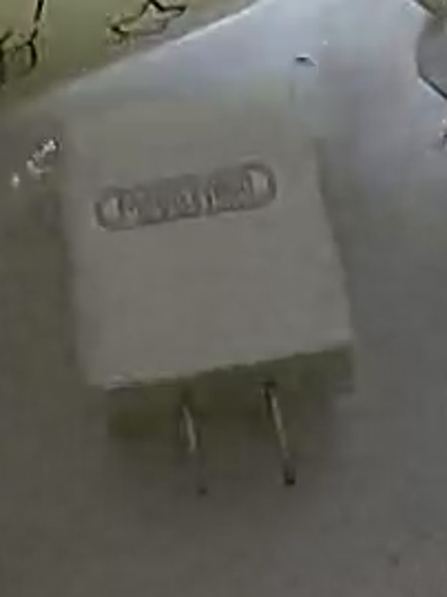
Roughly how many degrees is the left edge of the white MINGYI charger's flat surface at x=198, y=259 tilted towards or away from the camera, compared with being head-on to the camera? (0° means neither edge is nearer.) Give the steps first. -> Normal (right, down, forward): x=-0.05, y=-0.30, z=-0.95
Result: 4° away from the camera
